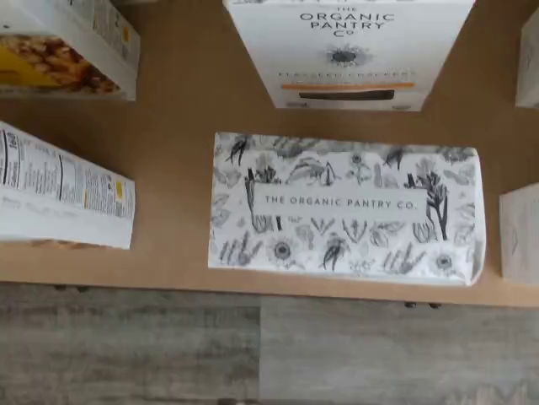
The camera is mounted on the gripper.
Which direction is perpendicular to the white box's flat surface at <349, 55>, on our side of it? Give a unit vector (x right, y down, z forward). x=-0.04, y=0.99, z=-0.12
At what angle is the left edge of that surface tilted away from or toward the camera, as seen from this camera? away by 1 deg
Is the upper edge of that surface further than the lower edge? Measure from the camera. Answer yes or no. no
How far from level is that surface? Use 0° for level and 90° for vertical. 89 deg
